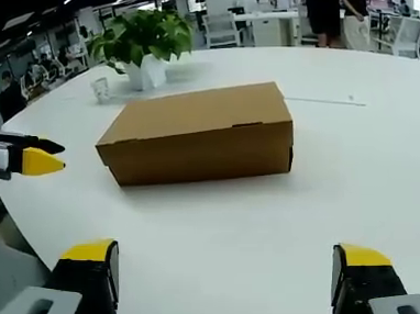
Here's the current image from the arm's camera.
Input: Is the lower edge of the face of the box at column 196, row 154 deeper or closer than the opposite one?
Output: deeper
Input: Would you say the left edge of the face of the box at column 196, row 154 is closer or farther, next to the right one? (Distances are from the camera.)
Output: farther
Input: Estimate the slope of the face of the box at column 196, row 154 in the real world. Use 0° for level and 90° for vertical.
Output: 89°
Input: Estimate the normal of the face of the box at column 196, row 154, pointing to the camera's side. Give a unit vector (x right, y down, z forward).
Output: x=-0.08, y=0.64, z=-0.77
